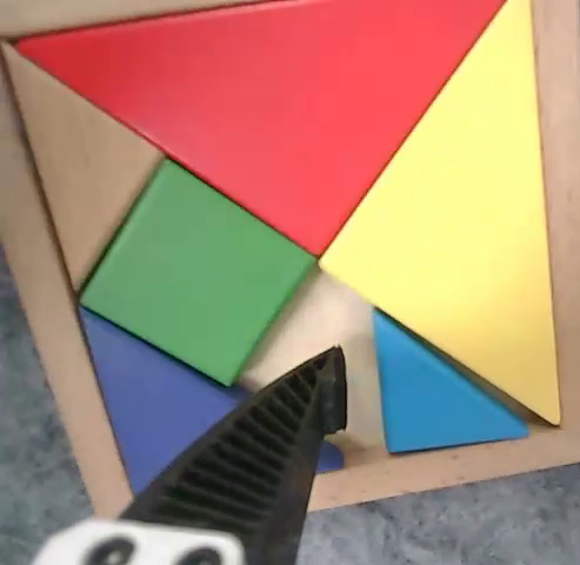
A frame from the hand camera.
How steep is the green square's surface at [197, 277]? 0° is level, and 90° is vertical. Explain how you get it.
Normal (right, down, forward): (-0.13, 0.19, -0.97)
Up: (-0.12, 0.20, -0.97)
Result: 1 degree
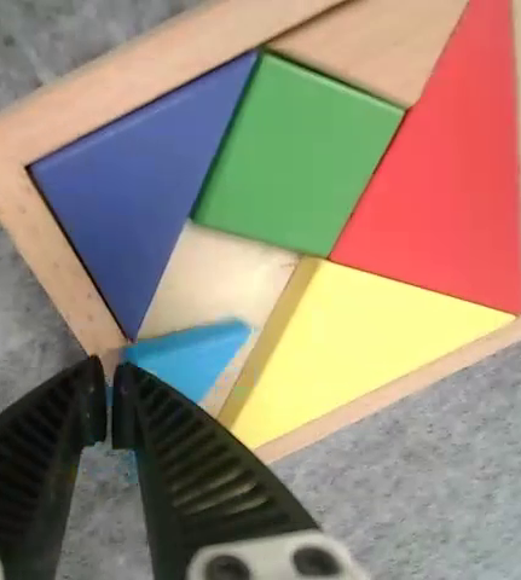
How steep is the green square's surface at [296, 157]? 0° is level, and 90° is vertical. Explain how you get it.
Normal (right, down, forward): (0.40, 0.47, -0.79)
Up: (0.41, 0.46, -0.79)
Result: 1 degree
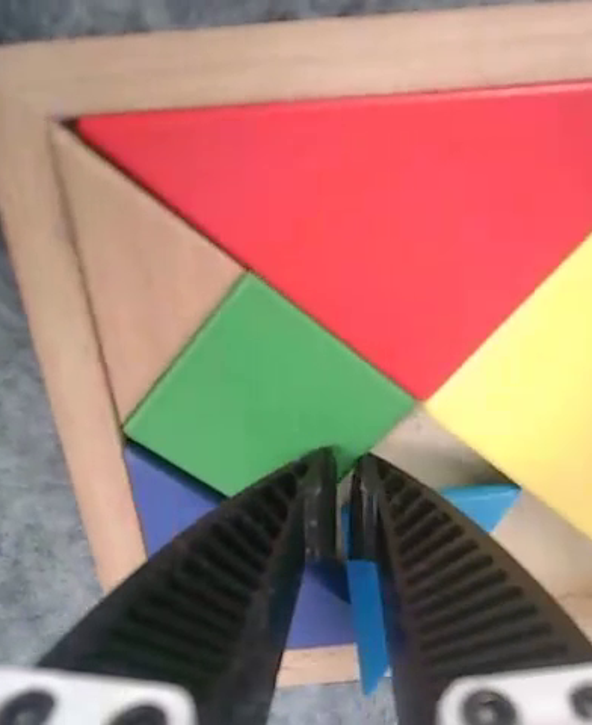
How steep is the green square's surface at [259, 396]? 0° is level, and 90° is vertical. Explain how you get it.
Normal (right, down, forward): (-0.03, 0.41, -0.91)
Up: (-0.06, 0.36, -0.93)
Result: 4 degrees
